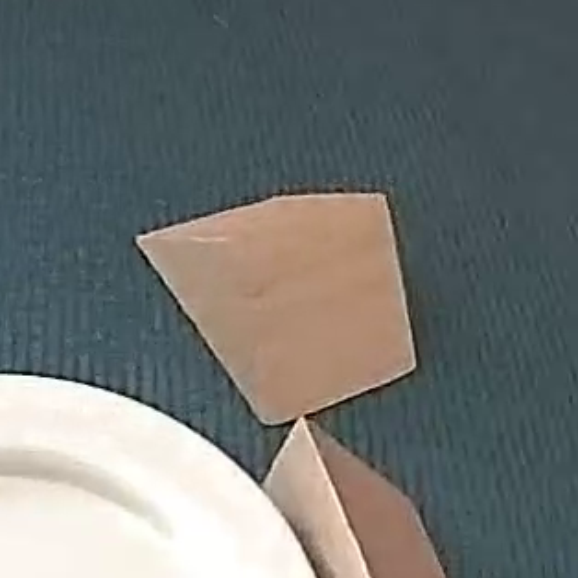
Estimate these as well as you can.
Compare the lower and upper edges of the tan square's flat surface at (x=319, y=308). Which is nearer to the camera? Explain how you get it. Normal (right, down, forward): x=0.53, y=0.10, z=-0.84
Result: the upper edge
